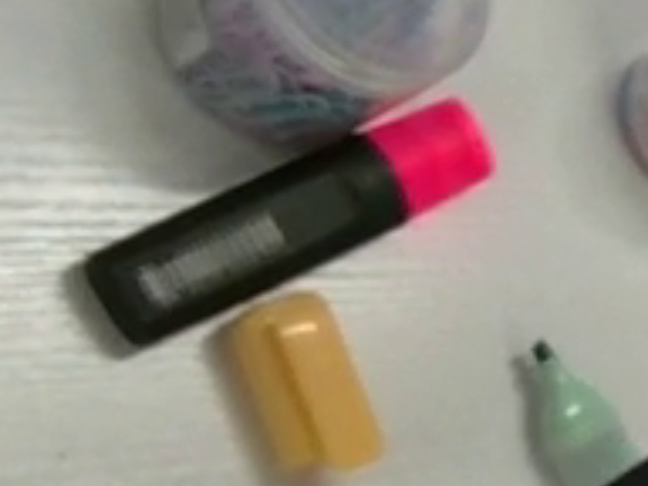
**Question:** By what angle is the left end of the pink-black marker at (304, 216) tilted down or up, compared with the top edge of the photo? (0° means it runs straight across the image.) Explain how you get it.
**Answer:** Ends: left (106, 310); right (481, 131)
Result: Down by 26 deg.

